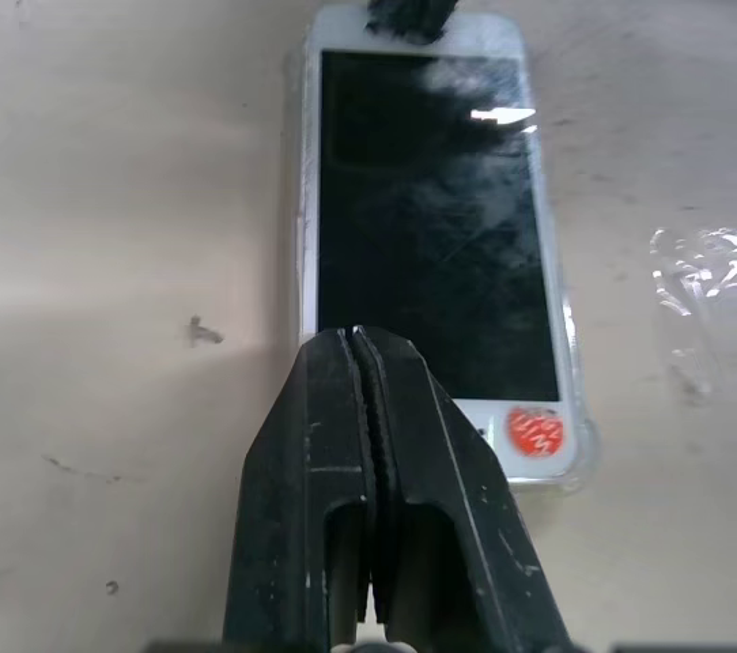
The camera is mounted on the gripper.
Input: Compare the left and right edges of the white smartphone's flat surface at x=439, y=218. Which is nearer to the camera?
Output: The left edge
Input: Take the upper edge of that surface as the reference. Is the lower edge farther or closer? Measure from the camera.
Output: Closer
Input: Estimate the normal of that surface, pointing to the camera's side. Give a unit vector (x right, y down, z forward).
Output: [0.15, -0.31, -0.94]
